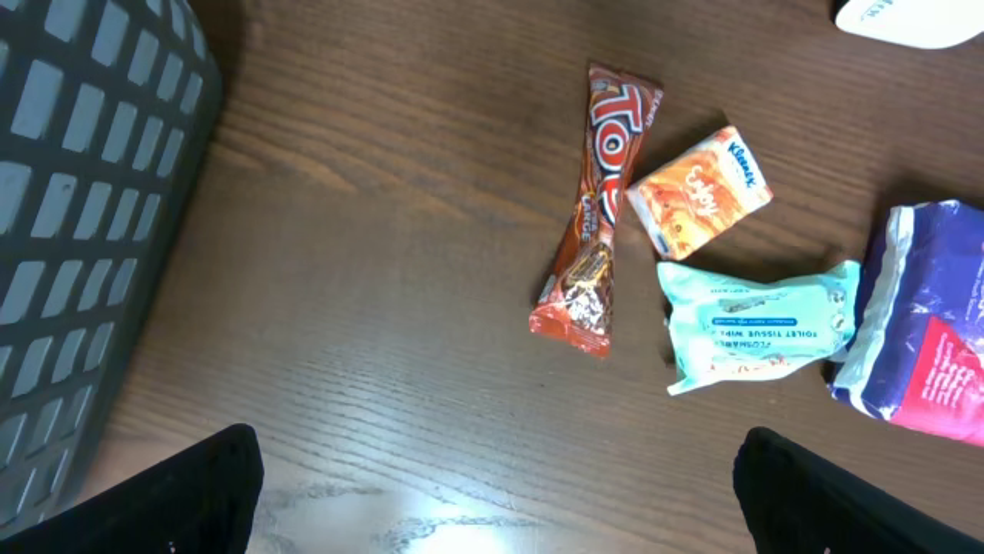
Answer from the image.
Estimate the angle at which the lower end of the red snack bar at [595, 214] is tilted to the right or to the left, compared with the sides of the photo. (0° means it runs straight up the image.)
13 degrees left

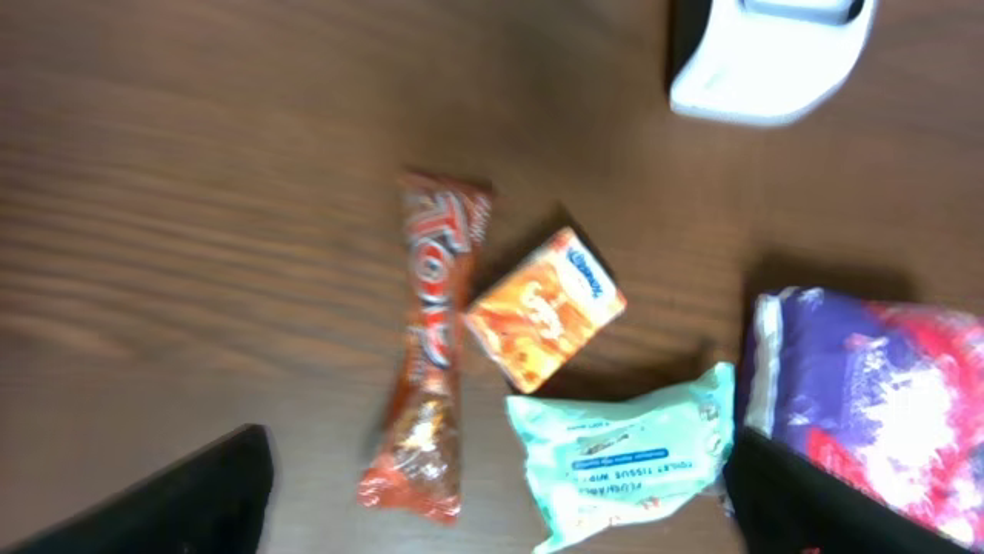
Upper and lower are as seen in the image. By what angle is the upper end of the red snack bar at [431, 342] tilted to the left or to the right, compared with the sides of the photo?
7 degrees right

